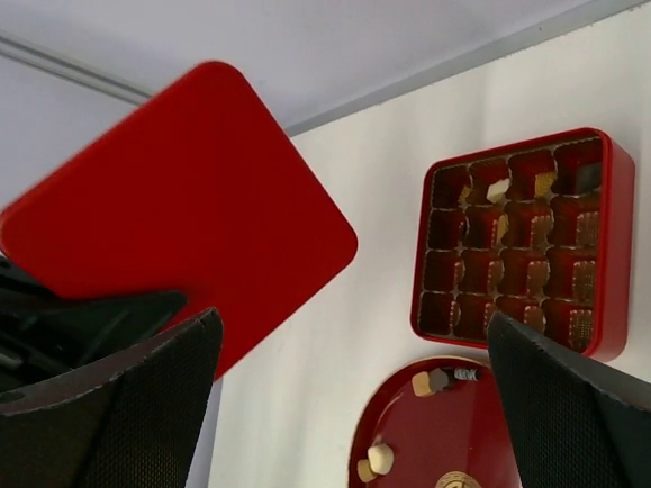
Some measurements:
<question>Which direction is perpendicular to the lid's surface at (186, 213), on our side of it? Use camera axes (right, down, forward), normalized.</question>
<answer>[0.35, 0.20, -0.91]</answer>
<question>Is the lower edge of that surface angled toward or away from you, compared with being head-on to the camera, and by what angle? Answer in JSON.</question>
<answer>{"direction": "away", "degrees": 8}</answer>
